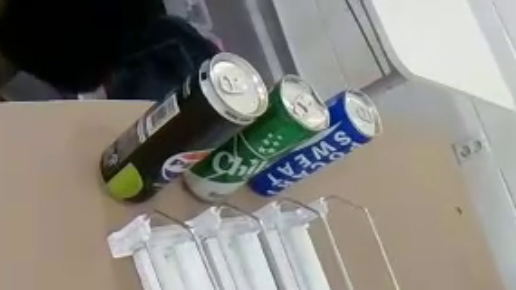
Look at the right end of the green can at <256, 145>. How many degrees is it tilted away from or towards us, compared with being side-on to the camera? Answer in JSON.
{"direction": "towards", "degrees": 37}

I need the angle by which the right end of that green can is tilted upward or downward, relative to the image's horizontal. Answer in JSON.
{"direction": "up", "degrees": 39}

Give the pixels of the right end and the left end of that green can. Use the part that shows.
<319, 96> and <195, 196>

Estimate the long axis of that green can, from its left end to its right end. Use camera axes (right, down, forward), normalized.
x=0.63, y=-0.51, z=-0.59

